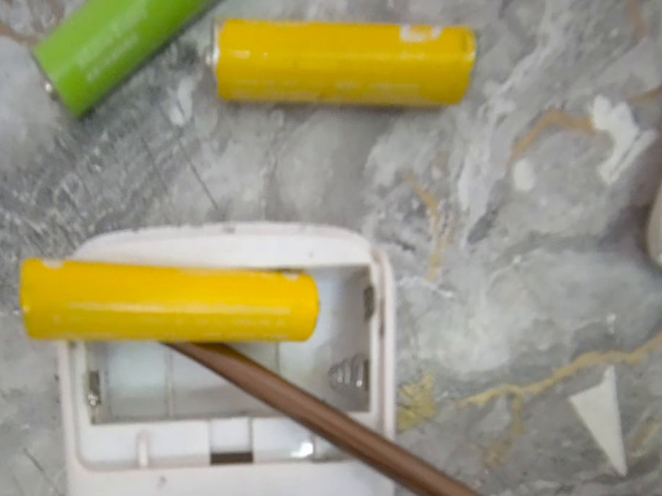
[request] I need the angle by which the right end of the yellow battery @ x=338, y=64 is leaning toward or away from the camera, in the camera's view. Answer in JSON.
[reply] {"direction": "away", "degrees": 9}
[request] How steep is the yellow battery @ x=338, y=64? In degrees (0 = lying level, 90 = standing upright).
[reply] 2°.
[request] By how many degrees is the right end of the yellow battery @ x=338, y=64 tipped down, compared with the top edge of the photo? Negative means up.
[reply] 2
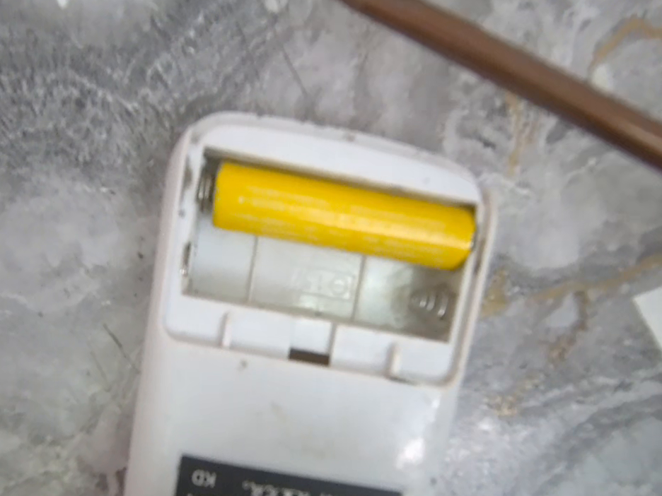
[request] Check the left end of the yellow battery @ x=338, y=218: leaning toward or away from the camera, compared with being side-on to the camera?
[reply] Toward.
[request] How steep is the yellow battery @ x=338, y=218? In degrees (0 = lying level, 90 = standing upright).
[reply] 1°.
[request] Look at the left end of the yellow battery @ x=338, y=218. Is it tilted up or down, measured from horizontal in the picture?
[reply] Up.
